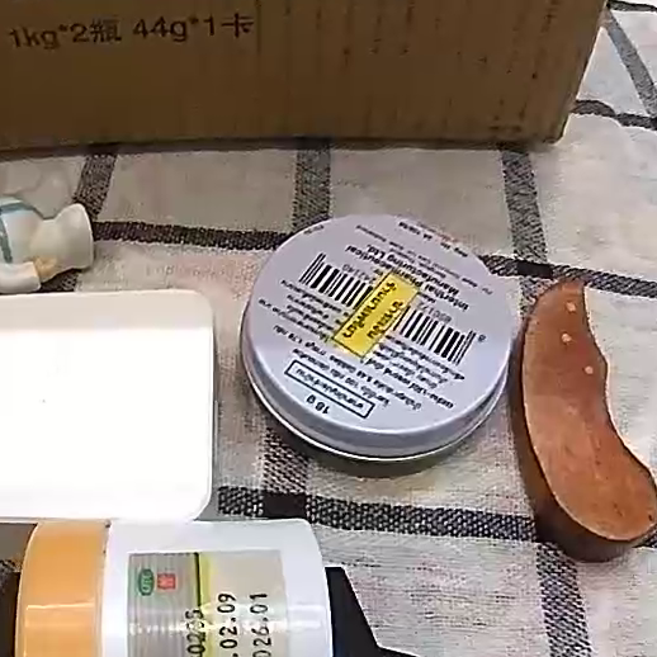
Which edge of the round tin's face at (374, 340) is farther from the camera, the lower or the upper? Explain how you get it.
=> Normal (right, down, forward): [0.05, -0.55, -0.83]
Result: upper
